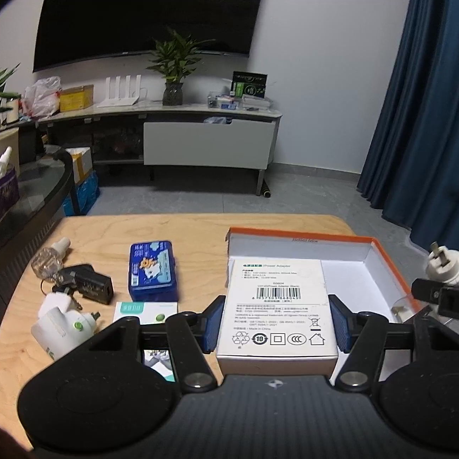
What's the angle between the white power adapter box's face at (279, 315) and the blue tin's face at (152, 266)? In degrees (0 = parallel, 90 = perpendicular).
11 deg.
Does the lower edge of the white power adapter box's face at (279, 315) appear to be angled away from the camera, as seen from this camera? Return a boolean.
False
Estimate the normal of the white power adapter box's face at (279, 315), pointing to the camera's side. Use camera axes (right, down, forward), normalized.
(-0.07, -0.90, -0.43)
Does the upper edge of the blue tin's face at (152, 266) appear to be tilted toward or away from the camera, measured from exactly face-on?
Away from the camera.
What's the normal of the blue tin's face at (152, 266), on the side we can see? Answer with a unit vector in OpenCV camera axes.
(0.06, -0.83, -0.56)
